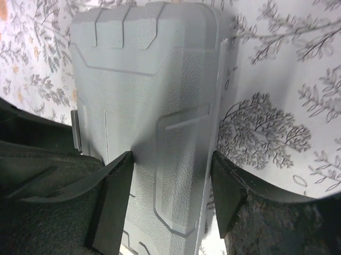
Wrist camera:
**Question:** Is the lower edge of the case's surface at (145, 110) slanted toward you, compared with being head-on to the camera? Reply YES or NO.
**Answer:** NO

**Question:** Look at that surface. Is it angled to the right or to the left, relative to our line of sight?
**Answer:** left

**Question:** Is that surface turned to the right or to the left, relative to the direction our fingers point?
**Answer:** left

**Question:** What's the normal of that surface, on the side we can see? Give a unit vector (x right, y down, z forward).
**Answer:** (-0.56, 0.25, -0.79)

